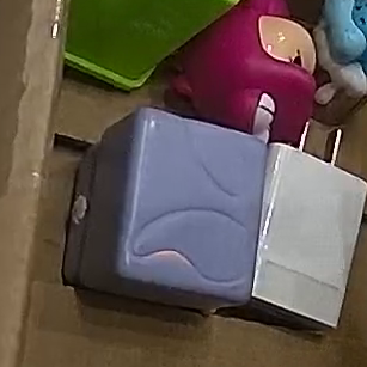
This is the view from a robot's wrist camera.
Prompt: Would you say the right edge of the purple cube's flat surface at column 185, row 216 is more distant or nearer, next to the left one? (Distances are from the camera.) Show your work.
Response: Normal (right, down, forward): (0.41, -0.17, -0.89)
Result: More distant.

